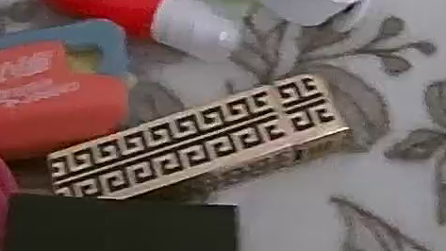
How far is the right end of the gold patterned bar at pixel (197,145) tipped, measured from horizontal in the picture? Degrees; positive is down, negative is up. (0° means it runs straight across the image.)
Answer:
-17
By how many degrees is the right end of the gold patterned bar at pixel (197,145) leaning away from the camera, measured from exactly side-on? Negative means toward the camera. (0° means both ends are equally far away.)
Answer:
2
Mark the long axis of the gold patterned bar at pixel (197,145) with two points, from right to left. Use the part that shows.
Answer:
(342,101) and (51,187)
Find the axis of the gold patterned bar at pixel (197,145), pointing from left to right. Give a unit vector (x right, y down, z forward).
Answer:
(0.95, -0.28, 0.09)
